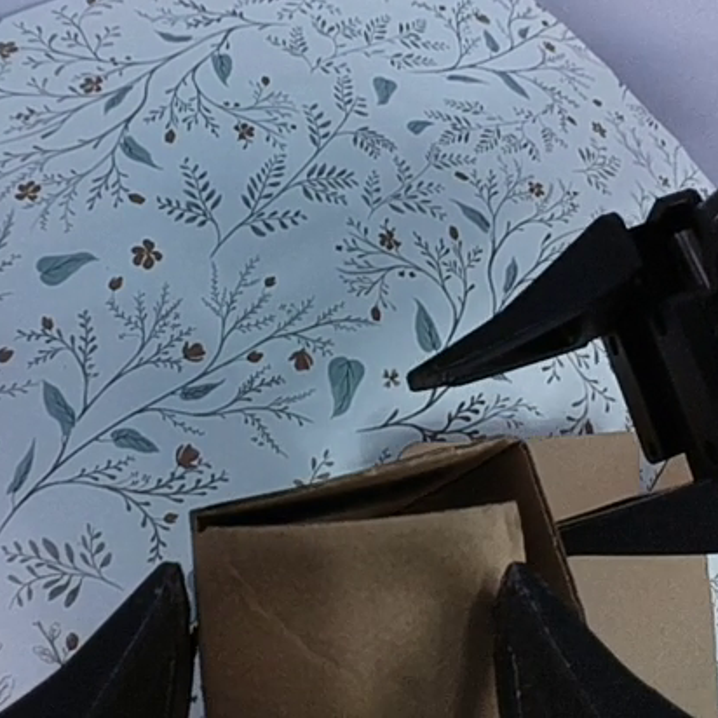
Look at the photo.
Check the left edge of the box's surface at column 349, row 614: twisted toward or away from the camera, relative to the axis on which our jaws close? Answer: Toward.
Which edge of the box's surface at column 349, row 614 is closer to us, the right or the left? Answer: Left.
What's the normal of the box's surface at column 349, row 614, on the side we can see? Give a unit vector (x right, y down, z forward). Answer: x=0.17, y=-0.32, z=-0.93
